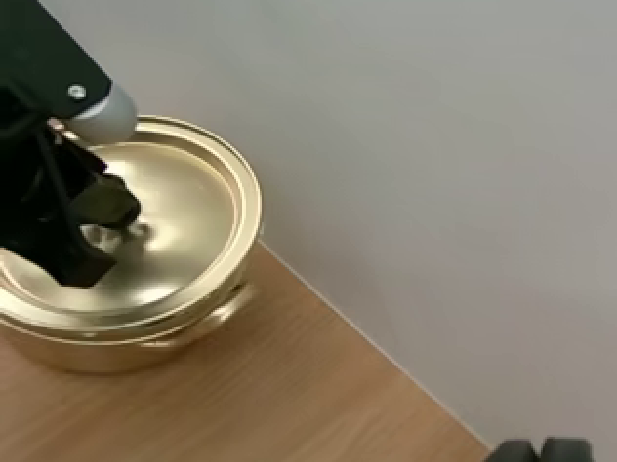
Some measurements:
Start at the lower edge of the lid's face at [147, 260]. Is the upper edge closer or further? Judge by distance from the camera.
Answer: Further.
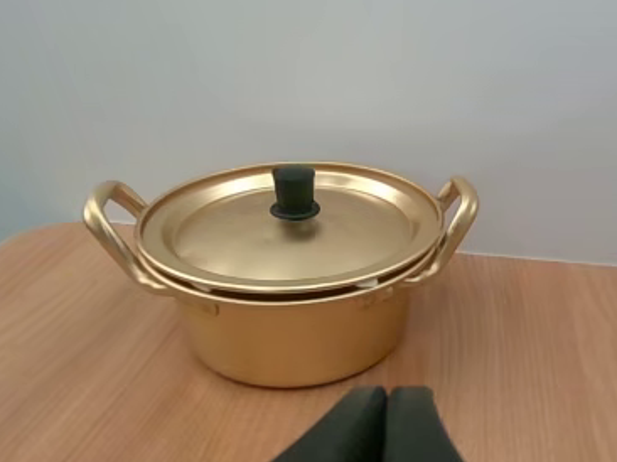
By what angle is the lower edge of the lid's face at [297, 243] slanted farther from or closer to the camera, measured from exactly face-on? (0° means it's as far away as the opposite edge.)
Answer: 64° closer.
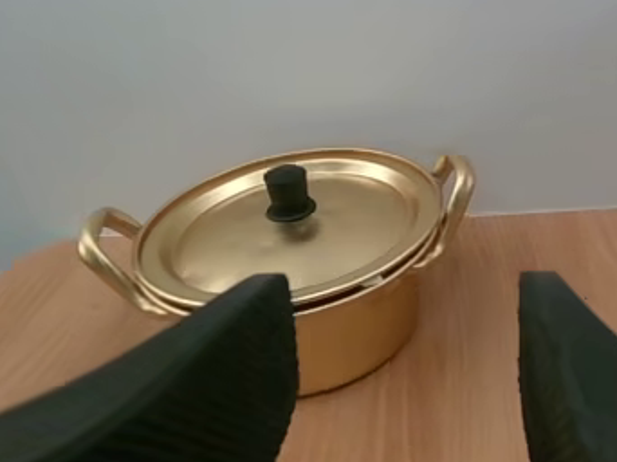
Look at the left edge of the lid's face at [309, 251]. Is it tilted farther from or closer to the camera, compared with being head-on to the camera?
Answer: Farther.
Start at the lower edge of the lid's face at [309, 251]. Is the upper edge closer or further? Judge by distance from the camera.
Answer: Further.
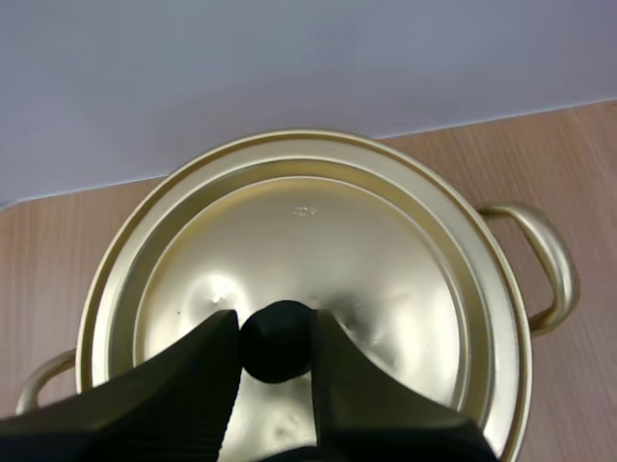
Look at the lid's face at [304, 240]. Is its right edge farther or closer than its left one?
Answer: Closer.
